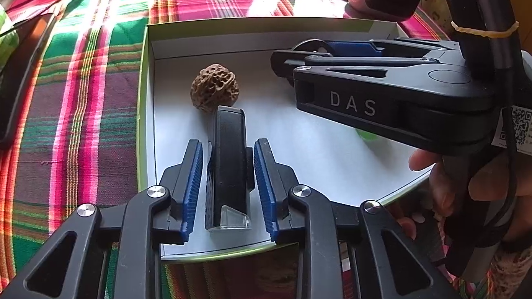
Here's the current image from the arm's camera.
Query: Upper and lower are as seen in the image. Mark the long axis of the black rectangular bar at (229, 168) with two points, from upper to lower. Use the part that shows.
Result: (230, 106) and (228, 230)
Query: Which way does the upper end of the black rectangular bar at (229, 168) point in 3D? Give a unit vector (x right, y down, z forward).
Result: x=-0.07, y=-0.91, z=0.40
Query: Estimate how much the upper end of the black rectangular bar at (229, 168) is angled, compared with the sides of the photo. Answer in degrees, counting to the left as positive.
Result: -1
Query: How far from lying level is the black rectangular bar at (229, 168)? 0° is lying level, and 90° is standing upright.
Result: 1 degree
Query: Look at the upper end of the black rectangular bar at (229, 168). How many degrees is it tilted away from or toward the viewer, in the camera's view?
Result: away by 21 degrees
